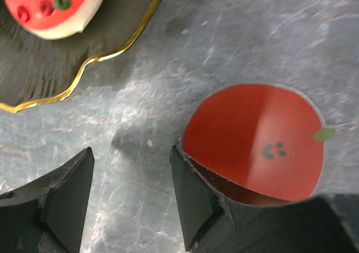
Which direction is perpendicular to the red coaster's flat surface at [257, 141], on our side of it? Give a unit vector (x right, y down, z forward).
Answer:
[-0.15, 0.17, -0.97]
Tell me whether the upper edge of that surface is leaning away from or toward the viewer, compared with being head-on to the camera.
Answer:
Toward
